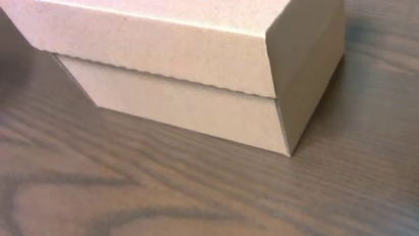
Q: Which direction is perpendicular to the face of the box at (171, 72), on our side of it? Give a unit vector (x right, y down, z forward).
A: x=-0.50, y=0.74, z=-0.46
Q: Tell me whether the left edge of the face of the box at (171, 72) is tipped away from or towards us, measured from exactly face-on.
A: away
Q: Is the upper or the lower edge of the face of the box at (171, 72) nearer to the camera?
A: upper
